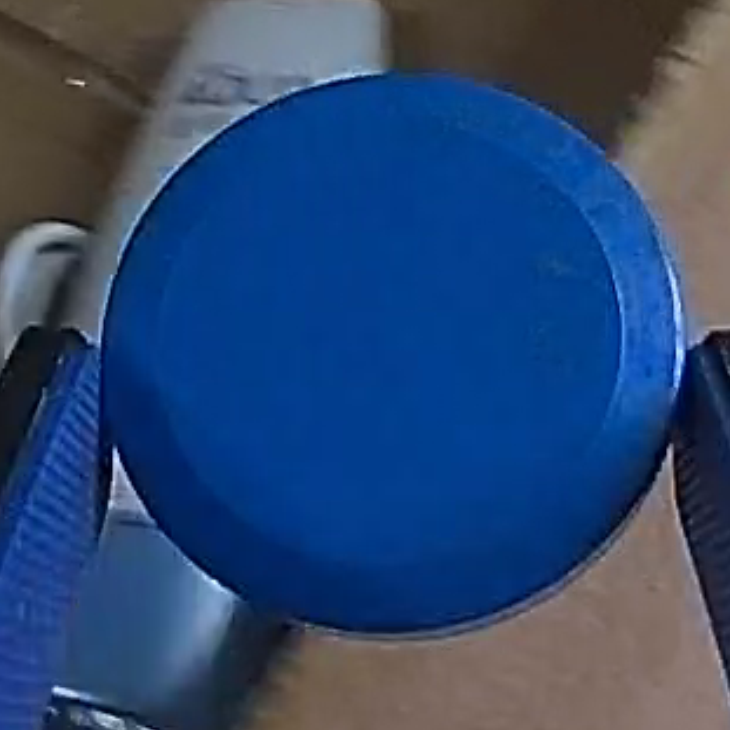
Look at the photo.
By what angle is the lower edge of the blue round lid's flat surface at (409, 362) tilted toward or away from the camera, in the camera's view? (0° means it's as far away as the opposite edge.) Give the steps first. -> Normal (right, down, forward): (-0.11, -0.11, -0.99)
Result: 7 degrees toward
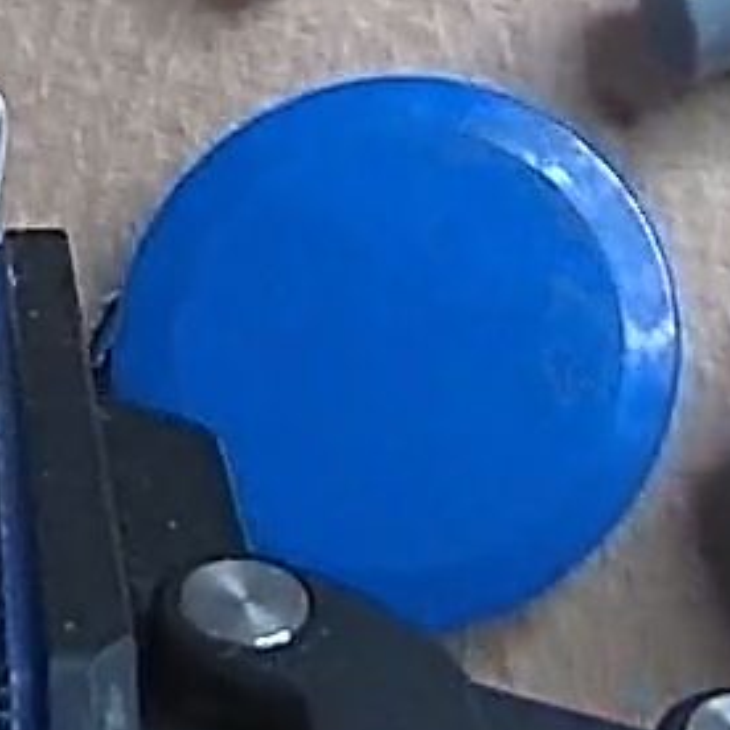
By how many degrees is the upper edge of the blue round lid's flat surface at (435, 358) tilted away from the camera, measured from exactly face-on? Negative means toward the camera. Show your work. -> Normal (right, down, forward): (0.04, -0.13, -0.99)
Result: 8
